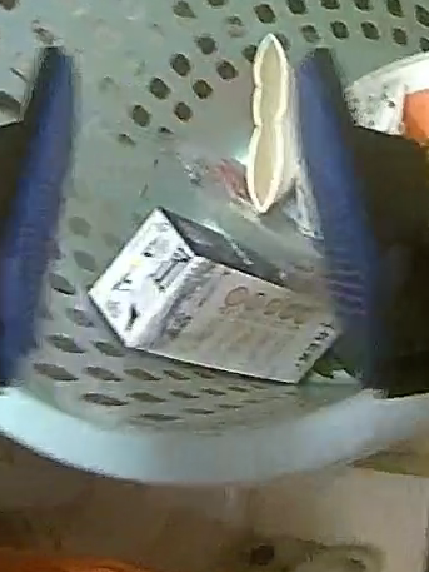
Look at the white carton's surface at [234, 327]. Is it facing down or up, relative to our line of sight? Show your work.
Normal (right, down, forward): [0.52, 0.61, -0.60]
Result: down
